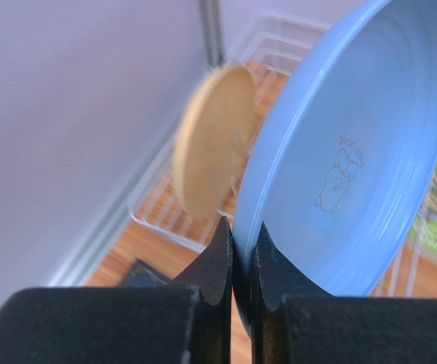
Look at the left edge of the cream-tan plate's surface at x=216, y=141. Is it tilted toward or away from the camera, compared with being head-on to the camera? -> toward the camera
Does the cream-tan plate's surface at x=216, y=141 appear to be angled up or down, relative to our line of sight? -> down
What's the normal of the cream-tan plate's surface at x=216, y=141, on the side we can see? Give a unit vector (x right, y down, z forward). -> x=0.88, y=0.33, z=-0.36
